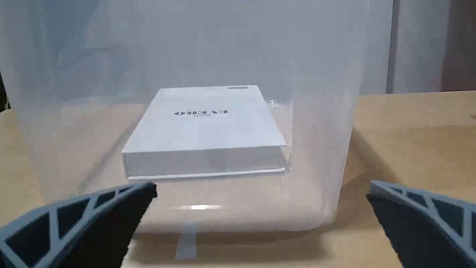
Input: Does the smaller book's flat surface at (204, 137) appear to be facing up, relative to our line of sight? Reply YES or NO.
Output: NO
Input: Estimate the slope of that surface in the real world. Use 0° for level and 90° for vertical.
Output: 88°.
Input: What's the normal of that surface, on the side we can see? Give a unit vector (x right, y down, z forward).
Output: [-0.03, 0.43, -0.90]
